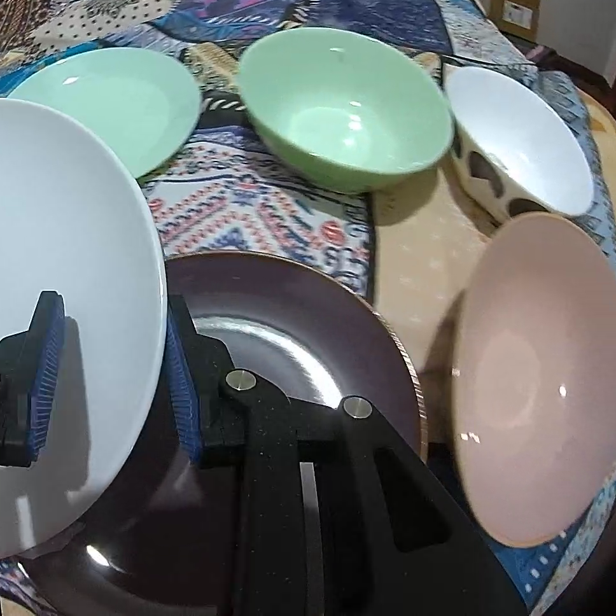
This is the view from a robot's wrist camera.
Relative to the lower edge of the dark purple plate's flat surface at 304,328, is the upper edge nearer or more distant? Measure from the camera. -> More distant
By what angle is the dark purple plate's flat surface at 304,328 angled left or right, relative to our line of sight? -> 5 degrees right
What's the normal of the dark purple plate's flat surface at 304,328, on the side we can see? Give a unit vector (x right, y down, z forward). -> x=0.08, y=-0.28, z=-0.96
